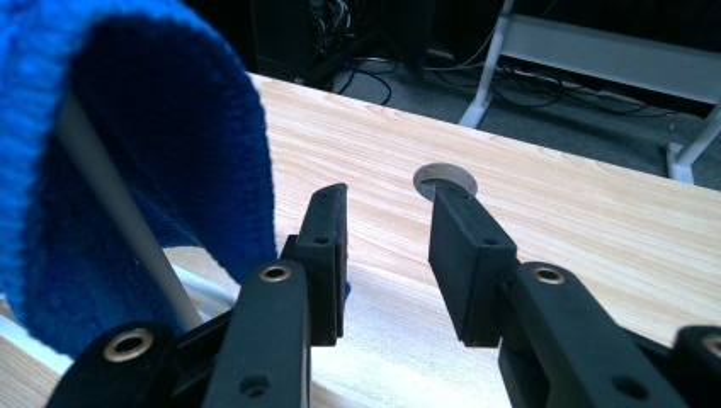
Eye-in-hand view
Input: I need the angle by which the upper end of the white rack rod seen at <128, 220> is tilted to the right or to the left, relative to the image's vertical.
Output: 33 degrees to the left.
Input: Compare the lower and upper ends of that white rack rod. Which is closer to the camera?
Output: The upper end.
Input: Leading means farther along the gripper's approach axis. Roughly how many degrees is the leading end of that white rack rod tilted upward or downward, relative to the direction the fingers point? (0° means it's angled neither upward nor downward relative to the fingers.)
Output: 64 degrees downward.
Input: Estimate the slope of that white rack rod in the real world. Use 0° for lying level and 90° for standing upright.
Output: 89 degrees.
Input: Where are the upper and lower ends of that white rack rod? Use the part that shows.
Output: <48, 96> and <196, 326>
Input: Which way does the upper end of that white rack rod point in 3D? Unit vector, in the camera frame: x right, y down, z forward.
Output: (0.00, -0.71, -0.70)
